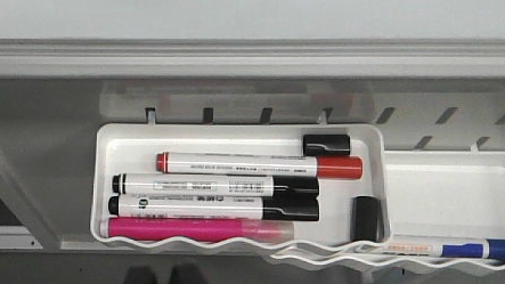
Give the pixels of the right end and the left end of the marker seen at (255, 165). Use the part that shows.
(362, 168) and (156, 161)
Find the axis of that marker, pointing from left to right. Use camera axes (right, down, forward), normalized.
(0.99, 0.04, 0.11)
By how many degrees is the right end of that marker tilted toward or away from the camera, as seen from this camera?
7 deg away.
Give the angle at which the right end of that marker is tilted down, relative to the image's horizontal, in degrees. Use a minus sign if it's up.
2
